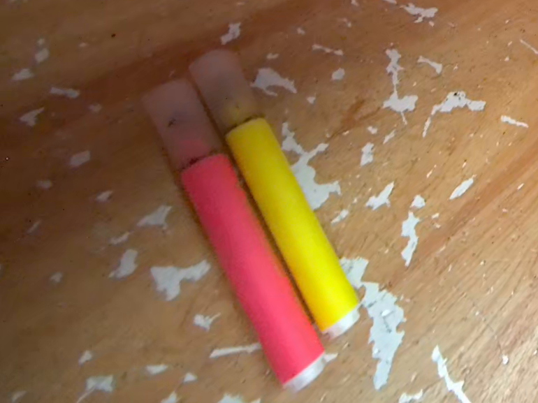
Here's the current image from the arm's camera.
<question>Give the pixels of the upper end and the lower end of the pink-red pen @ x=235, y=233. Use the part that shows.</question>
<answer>x=162, y=84 and x=308, y=383</answer>
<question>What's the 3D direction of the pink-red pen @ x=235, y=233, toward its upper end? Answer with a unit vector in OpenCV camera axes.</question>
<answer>(-0.47, -0.88, 0.11)</answer>
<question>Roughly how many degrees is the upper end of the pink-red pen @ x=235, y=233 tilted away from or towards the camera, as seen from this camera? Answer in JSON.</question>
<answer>{"direction": "away", "degrees": 6}</answer>
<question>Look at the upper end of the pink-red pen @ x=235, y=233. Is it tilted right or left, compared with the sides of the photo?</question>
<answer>Left</answer>
